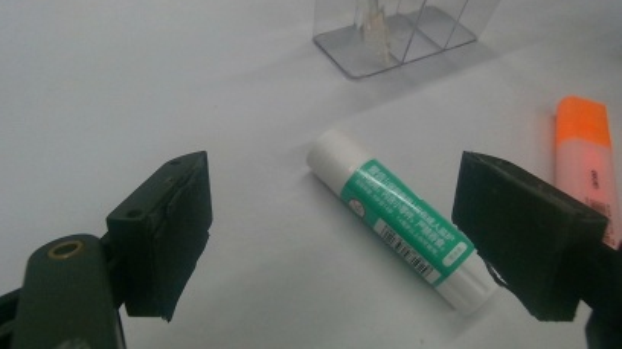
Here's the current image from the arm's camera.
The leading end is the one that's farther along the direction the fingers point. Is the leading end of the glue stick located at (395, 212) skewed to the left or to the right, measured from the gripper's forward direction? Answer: left
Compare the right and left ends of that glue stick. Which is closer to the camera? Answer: right
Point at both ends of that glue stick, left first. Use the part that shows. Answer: (318, 140) and (487, 298)
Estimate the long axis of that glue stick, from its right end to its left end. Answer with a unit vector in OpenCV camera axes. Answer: [-0.65, -0.66, 0.38]
